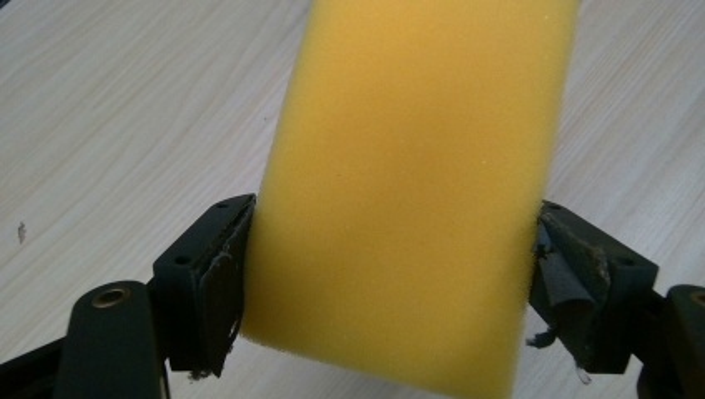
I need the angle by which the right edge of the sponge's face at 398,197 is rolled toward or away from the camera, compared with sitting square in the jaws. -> 5° toward
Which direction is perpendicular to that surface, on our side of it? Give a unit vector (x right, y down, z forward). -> x=-0.09, y=-0.08, z=-0.99
